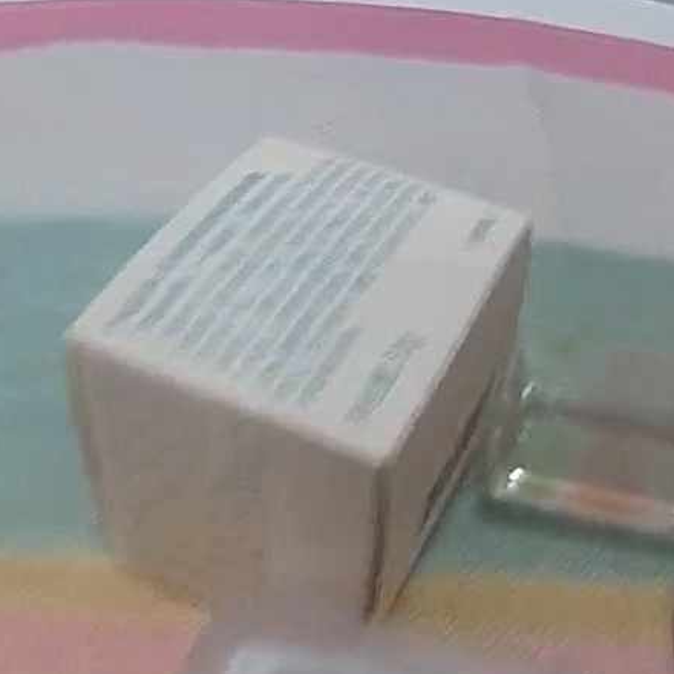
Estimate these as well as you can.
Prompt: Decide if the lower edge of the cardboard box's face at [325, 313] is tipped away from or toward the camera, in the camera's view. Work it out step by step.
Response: Normal (right, down, forward): (0.08, -0.69, -0.72)
Result: Toward the camera

